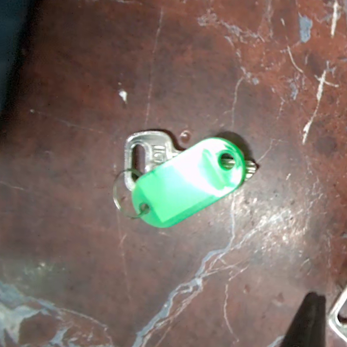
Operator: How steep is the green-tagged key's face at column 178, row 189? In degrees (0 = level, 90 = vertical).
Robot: 1°.
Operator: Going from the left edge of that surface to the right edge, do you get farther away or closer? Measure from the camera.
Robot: Closer.
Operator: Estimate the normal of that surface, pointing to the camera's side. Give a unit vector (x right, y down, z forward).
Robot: x=-0.57, y=0.21, z=-0.79
